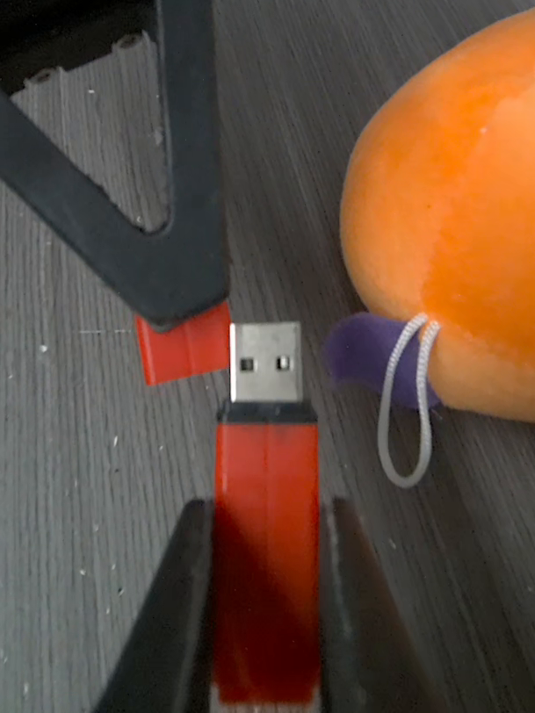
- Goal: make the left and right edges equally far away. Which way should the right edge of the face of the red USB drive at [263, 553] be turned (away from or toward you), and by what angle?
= 0 degrees.
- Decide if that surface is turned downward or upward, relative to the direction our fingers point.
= Upward.
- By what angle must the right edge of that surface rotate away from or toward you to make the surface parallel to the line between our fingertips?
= Turn it toward me by 1 degree.
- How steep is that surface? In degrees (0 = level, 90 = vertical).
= 22 degrees.
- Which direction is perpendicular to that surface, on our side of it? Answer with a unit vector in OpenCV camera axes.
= [0.00, -0.01, -1.00]
